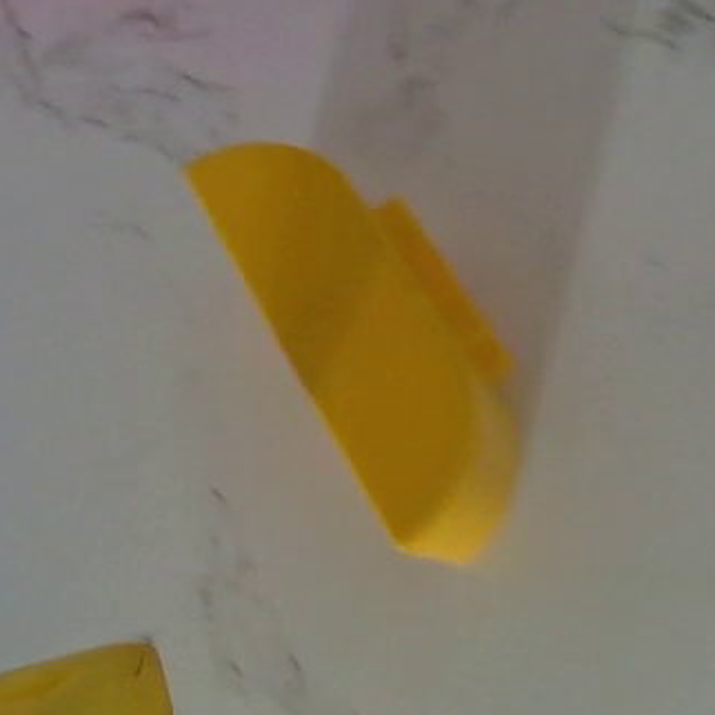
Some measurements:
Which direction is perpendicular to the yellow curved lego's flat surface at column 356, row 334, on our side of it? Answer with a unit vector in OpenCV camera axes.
x=-0.35, y=-0.27, z=-0.90
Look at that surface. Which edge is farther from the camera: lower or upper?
the upper edge
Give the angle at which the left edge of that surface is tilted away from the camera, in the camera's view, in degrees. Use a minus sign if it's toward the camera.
21
